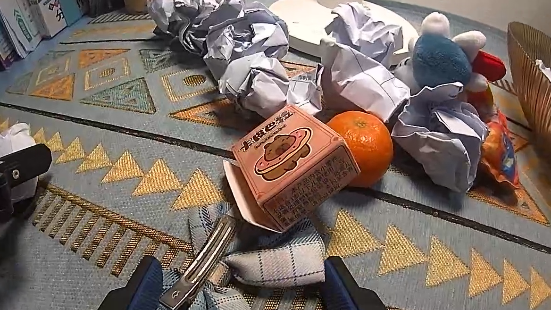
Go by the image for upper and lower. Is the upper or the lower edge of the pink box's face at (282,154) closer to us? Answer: Lower
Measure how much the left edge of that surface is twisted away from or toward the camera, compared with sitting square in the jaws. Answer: Away by 31°
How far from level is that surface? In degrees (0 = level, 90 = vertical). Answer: 26°
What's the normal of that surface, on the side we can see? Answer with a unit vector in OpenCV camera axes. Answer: x=-0.43, y=-0.60, z=-0.68
